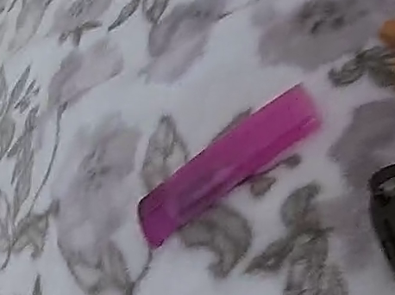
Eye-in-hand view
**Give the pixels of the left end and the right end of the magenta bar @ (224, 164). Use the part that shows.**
(141, 234) and (313, 100)

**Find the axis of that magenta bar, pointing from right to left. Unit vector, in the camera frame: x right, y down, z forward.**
x=-0.78, y=0.56, z=0.28

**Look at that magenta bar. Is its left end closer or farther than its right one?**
Farther.

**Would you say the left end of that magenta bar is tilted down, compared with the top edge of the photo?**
Yes.

